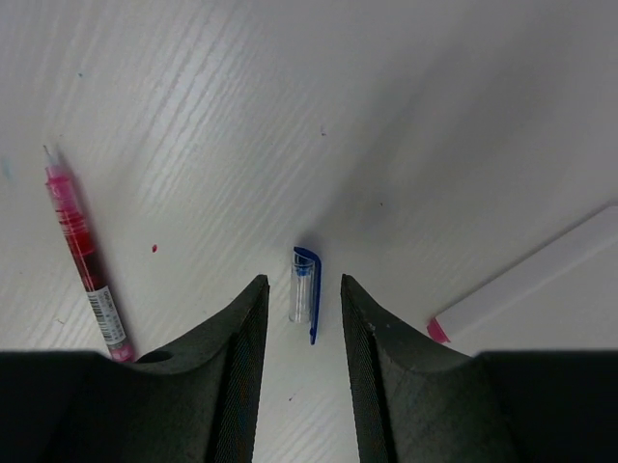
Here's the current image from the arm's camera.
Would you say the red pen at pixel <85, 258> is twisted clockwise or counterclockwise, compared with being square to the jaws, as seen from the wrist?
counterclockwise

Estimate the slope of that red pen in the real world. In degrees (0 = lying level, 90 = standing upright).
1 deg

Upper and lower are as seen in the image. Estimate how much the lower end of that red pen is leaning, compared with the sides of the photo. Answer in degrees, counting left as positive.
-21

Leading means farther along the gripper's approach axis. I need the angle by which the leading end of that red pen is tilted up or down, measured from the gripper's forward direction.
up by 60 deg

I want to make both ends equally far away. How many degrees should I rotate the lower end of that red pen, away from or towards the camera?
turn it towards the camera by 17 deg

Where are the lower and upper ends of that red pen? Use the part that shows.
<126, 363> and <43, 146>

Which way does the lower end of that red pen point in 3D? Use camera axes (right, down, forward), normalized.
x=0.15, y=0.93, z=0.33

